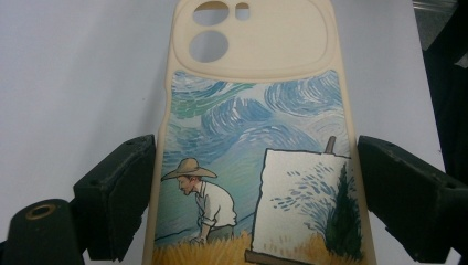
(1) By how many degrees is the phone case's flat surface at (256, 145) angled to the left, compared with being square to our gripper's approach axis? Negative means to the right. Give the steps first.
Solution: Normal (right, down, forward): (0.00, -0.33, -0.94)
Fingers: (0.00, -0.30, 0.95)
Result: 0
